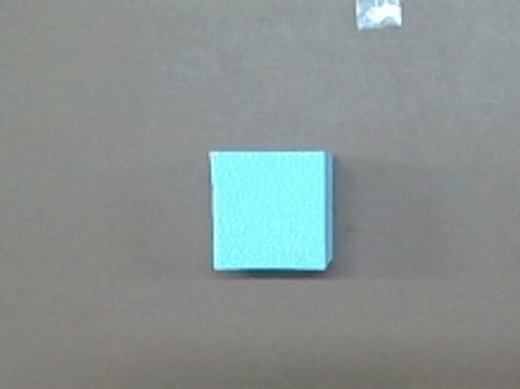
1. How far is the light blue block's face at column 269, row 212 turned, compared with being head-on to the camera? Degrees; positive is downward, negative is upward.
2
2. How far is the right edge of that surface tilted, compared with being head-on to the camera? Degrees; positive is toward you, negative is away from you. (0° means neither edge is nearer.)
7
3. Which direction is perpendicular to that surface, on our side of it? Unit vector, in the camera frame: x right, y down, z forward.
(-0.14, 0.01, -0.99)
